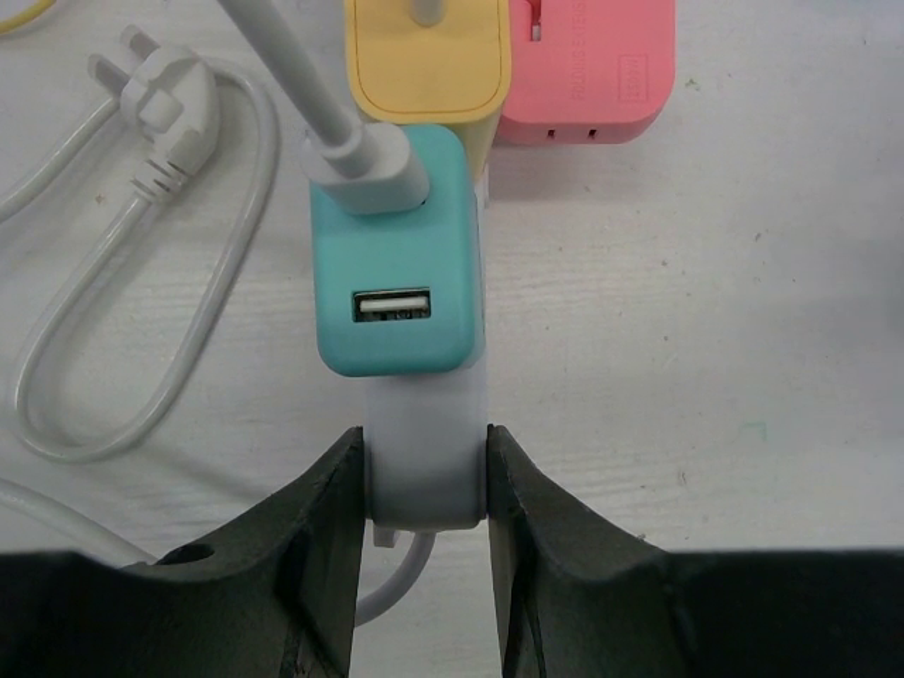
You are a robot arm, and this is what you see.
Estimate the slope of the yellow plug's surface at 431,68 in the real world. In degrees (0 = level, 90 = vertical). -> 9 degrees.
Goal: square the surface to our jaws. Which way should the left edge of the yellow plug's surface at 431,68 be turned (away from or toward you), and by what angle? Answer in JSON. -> {"turn": "toward", "degrees": 2}
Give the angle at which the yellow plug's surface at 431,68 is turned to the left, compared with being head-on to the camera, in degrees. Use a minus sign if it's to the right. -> 5
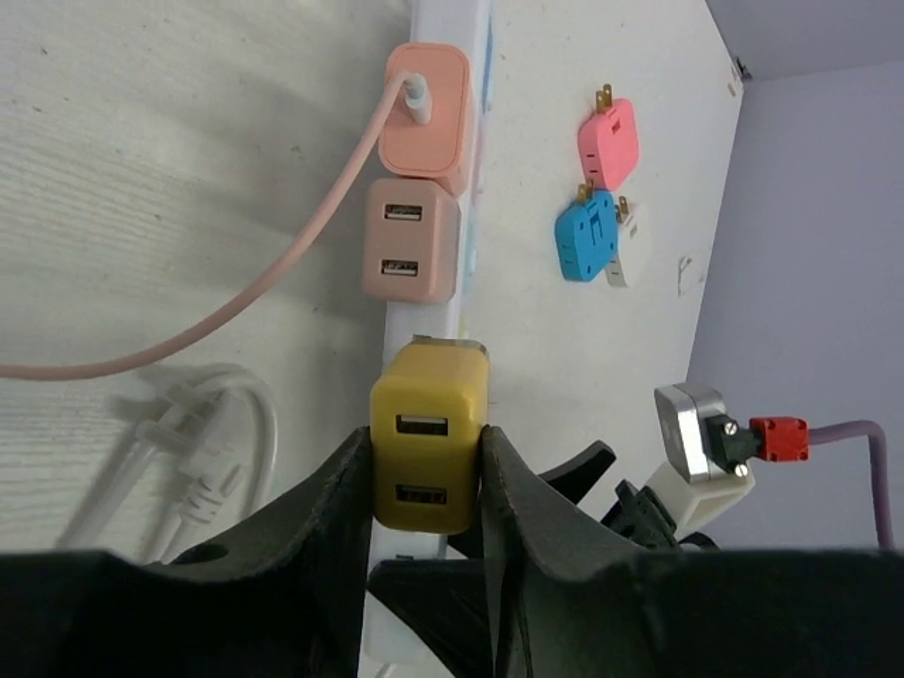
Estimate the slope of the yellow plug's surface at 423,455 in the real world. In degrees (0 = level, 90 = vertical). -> 57 degrees.
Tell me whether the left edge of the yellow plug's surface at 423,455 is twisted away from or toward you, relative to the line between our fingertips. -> Away.
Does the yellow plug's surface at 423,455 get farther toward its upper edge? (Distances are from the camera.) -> No.
